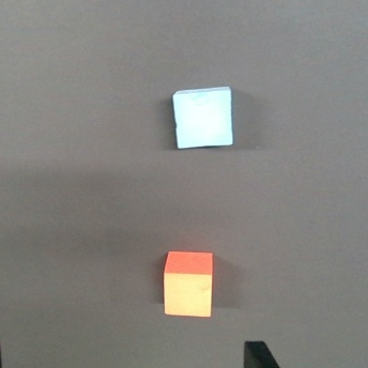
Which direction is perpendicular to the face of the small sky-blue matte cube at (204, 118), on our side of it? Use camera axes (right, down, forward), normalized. x=-0.05, y=0.30, z=-0.95
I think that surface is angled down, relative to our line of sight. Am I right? yes
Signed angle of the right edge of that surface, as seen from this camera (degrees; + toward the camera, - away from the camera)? 0
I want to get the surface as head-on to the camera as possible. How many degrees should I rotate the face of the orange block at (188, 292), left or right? turn it 4 degrees right
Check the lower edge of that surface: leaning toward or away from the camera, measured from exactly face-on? away from the camera
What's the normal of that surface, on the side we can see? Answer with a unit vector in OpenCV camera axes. x=-0.06, y=0.28, z=-0.96
